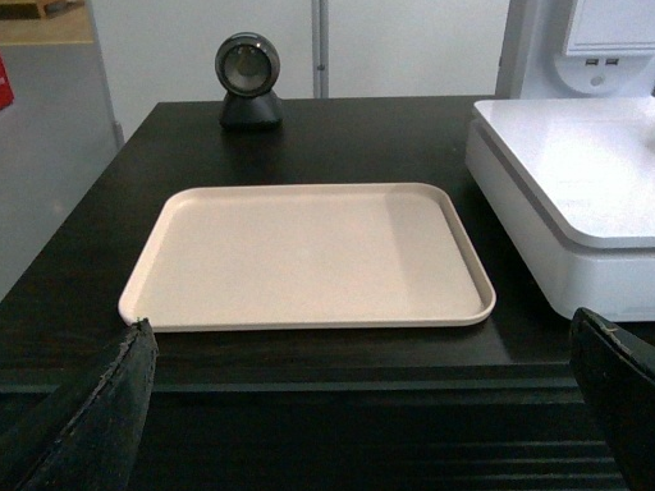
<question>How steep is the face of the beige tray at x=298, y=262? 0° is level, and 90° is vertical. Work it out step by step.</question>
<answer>Normal (right, down, forward): x=-0.02, y=-0.82, z=-0.57
Up: x=-0.02, y=-0.82, z=-0.57
Result: 0°</answer>
